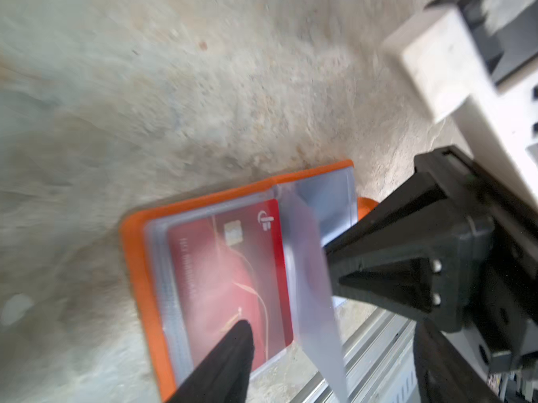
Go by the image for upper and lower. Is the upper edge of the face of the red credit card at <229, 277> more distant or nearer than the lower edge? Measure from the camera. Nearer.
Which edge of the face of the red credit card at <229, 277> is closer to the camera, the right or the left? Left.
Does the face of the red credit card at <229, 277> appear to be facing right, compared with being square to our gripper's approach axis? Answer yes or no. Yes.
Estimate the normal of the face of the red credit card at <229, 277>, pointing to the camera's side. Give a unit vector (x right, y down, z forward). [0.46, 0.17, -0.87]
